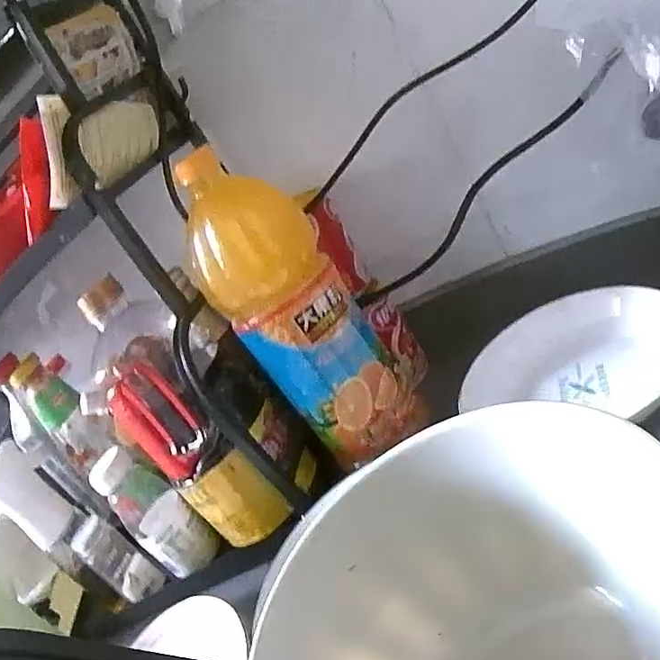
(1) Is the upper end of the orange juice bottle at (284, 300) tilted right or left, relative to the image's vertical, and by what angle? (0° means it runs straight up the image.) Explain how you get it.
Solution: Ends: upper (190, 152); lower (387, 447)
Result: Left by 34°.
